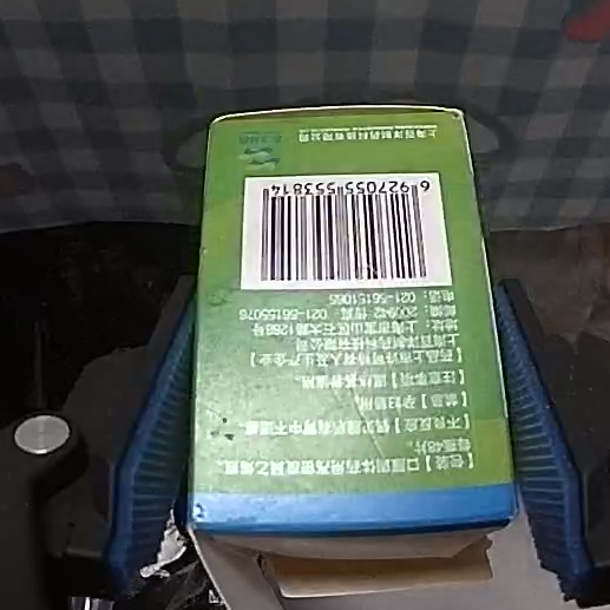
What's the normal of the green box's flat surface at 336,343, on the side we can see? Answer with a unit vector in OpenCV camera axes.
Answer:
(-0.03, -0.40, -0.92)
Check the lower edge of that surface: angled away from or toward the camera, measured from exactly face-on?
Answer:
toward
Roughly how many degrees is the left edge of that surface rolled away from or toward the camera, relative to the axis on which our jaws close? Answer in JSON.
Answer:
{"direction": "toward", "degrees": 2}
